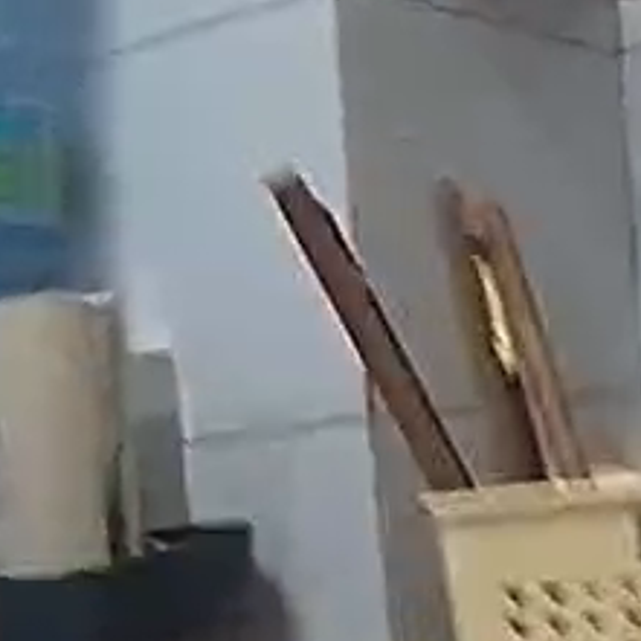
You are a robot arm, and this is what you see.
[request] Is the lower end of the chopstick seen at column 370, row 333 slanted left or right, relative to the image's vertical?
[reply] Right
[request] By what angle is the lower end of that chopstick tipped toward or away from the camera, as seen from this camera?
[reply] 7 degrees toward the camera
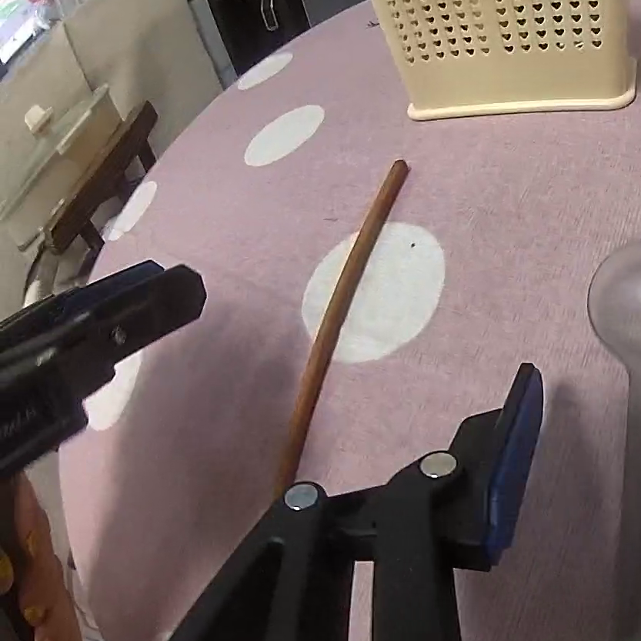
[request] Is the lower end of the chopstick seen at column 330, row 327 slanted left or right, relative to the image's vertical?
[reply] Left
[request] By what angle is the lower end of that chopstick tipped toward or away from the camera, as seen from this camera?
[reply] 27 degrees toward the camera
